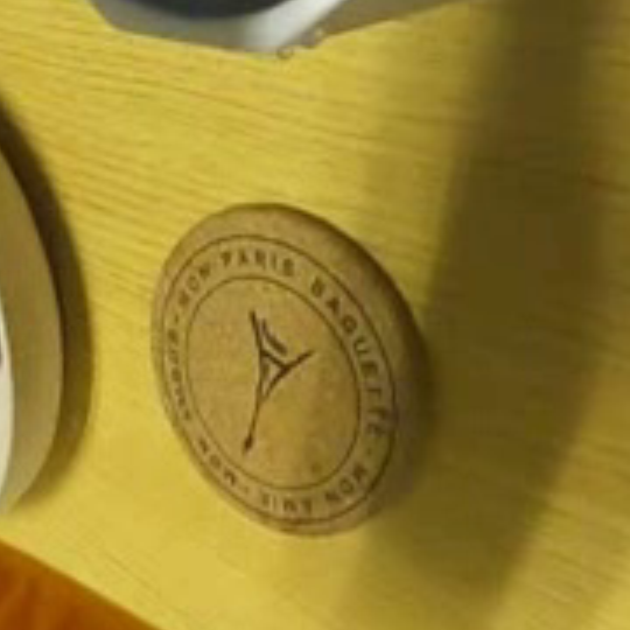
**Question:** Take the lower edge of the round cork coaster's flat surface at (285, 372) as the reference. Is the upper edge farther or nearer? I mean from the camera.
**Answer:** nearer

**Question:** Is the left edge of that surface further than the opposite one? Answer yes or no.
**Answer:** yes

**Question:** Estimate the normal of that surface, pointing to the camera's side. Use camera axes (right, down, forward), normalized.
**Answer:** (-0.67, 0.32, -0.67)

